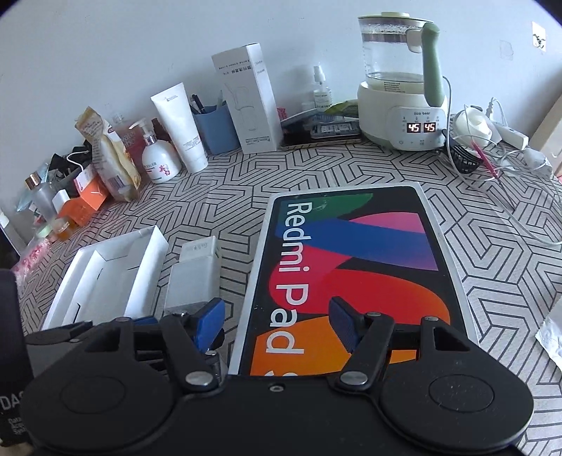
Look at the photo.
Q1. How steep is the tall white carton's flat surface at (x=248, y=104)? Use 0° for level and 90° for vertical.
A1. 90°

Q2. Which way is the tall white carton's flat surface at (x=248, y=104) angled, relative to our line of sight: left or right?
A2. Left

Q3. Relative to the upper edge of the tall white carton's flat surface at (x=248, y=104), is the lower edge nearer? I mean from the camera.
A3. No

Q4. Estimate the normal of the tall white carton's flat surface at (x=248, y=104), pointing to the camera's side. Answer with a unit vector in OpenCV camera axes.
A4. [-0.24, 0.68, -0.69]

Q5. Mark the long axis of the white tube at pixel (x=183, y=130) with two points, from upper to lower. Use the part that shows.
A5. (x=166, y=88) and (x=200, y=171)

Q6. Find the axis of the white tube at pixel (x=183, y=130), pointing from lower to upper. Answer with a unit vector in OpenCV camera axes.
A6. [-0.23, -0.77, -0.59]

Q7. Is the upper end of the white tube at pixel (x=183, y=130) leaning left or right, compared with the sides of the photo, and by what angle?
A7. Left by 22°

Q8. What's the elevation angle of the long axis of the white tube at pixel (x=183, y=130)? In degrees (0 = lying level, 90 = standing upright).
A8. 86°

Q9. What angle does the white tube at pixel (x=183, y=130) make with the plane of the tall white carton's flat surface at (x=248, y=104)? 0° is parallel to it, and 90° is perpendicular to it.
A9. 4°

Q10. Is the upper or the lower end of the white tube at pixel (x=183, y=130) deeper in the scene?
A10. The lower end

